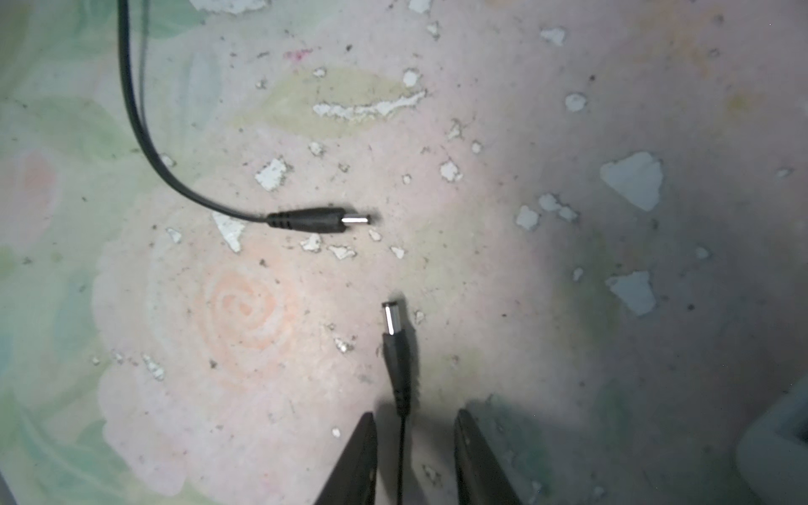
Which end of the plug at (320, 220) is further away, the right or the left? left
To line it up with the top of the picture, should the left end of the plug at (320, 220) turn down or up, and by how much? turn it 1 degree up
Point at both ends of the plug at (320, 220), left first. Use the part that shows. (266, 221) and (369, 219)
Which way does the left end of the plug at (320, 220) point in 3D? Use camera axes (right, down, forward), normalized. [-0.99, 0.00, 0.11]
